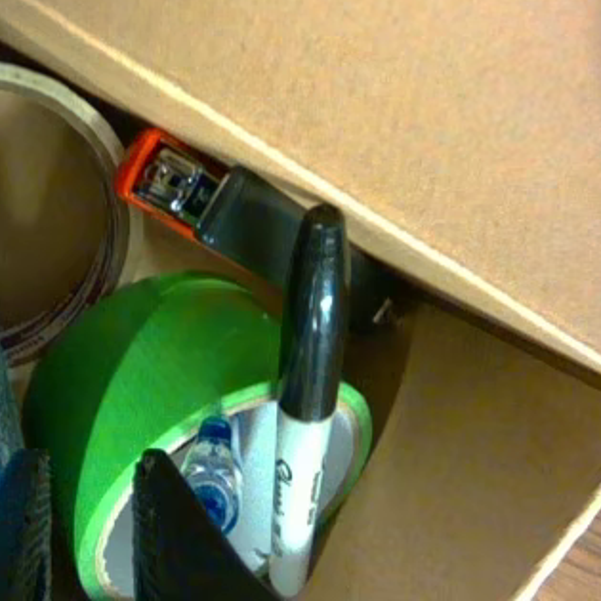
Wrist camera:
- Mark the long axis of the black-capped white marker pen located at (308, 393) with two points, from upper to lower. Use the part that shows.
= (327, 206) and (285, 596)
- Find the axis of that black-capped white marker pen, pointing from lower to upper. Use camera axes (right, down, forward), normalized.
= [0.08, -0.82, -0.57]
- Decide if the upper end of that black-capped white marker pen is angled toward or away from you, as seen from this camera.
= Toward me
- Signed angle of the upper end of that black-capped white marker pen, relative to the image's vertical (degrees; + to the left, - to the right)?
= -6
